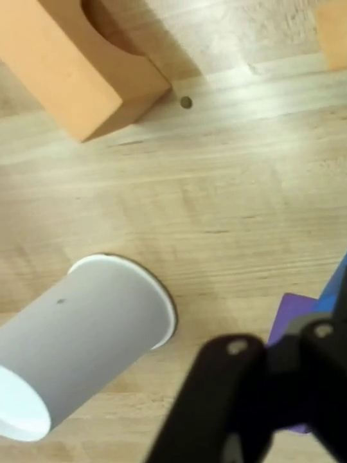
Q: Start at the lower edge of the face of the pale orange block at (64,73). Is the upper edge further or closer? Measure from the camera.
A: Closer.
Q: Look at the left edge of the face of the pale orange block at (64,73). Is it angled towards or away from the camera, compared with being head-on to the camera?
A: Away.
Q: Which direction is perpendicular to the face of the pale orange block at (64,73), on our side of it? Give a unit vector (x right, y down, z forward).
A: x=-0.54, y=0.42, z=-0.73
